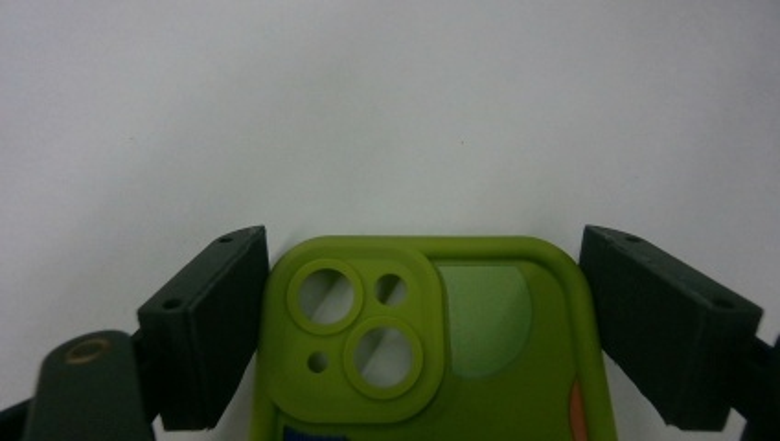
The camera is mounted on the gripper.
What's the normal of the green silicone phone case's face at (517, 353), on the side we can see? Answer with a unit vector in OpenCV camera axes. (0.01, -0.30, -0.95)
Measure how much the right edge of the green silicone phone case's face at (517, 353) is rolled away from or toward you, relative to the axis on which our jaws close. Away from me by 1°
